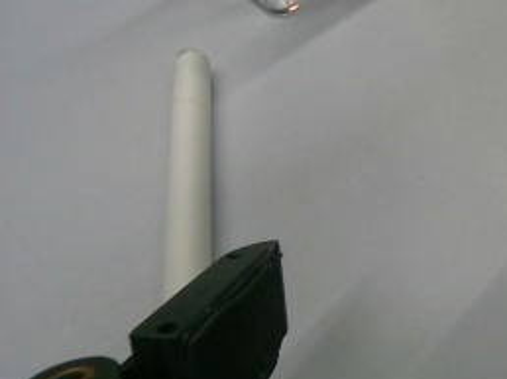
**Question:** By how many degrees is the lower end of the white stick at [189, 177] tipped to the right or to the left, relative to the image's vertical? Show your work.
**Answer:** Ends: lower [186, 298]; upper [193, 50]
Result: left by 2°

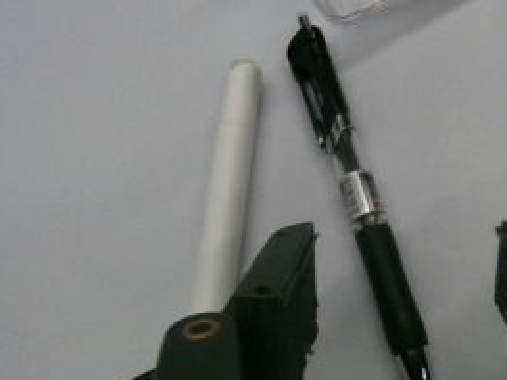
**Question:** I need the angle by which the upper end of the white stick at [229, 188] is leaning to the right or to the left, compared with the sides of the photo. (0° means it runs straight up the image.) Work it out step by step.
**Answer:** Ends: upper [248, 61]; lower [210, 313]
Result: right by 9°

